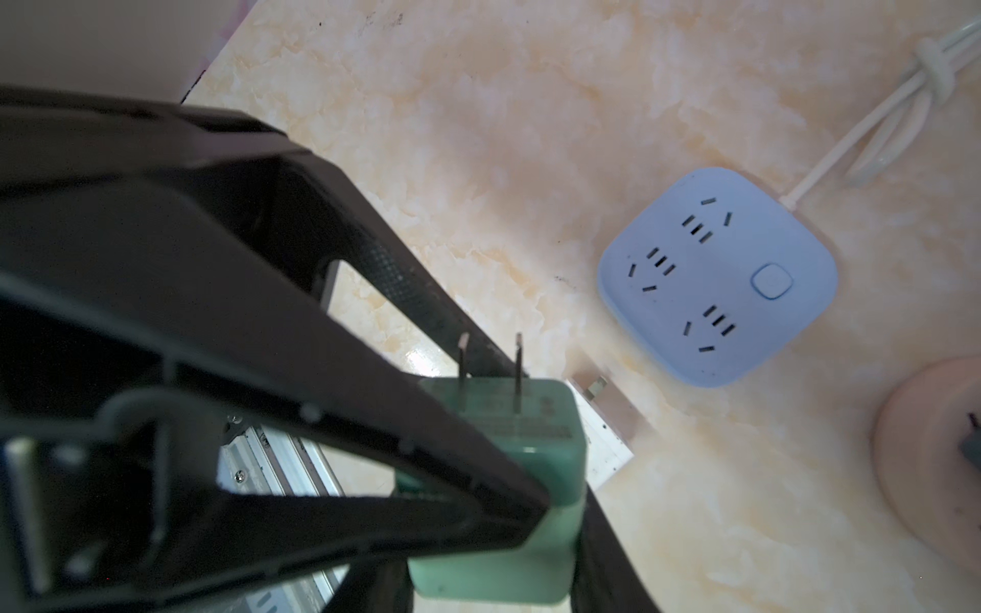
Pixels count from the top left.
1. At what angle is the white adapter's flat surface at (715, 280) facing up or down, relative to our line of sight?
Up by 10°
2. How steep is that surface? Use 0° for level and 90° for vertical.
0°
